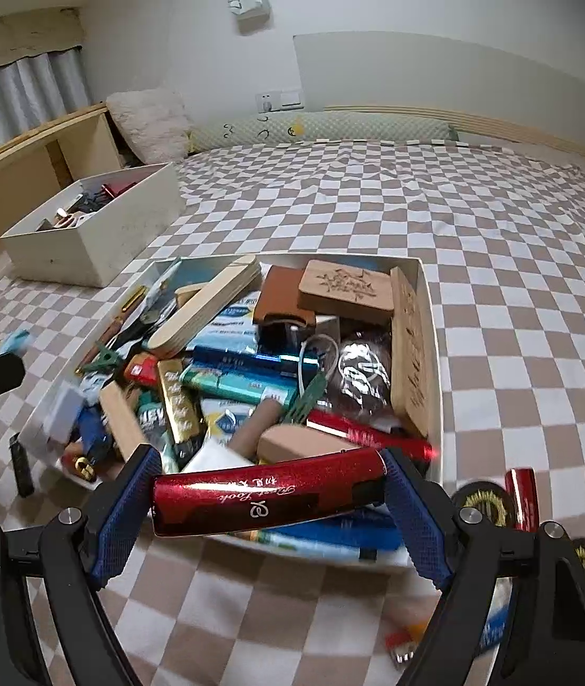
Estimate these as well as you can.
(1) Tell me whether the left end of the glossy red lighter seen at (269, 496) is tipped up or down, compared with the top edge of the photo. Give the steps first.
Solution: Ends: left (152, 511); right (385, 470)
Result: down
